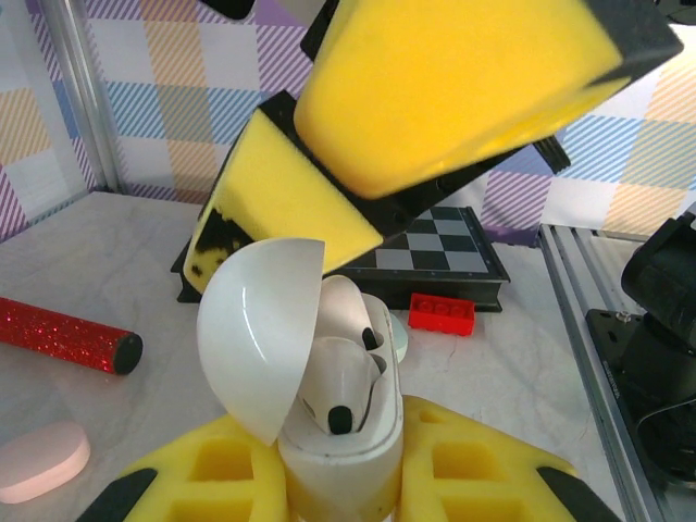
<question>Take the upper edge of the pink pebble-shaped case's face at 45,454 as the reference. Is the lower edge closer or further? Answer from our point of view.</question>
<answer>Closer.</answer>
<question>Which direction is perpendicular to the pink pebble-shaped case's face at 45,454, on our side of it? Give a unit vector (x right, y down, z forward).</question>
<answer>(0.04, -0.84, -0.55)</answer>
